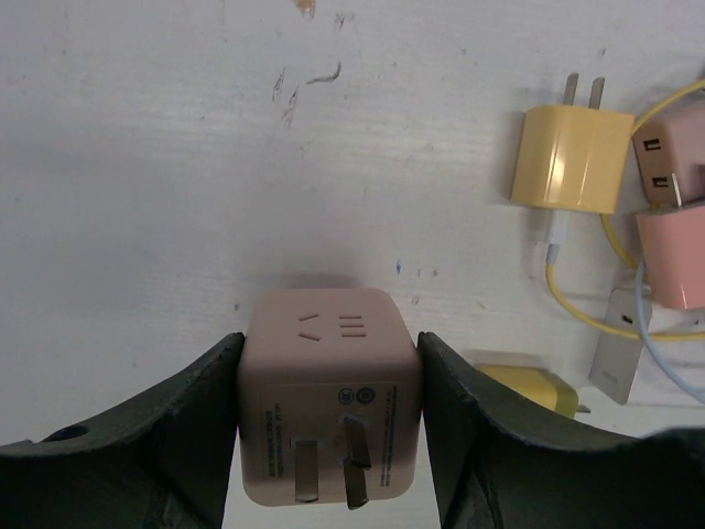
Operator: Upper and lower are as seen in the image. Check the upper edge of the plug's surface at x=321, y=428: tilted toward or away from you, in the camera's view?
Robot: Toward
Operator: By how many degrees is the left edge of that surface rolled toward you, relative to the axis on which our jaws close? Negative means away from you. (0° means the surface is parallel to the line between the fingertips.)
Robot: 5
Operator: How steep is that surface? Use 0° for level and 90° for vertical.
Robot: 4°
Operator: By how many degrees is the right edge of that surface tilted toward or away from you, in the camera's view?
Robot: 2° away
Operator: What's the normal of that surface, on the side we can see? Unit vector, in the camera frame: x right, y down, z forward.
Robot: x=0.09, y=0.29, z=-0.95
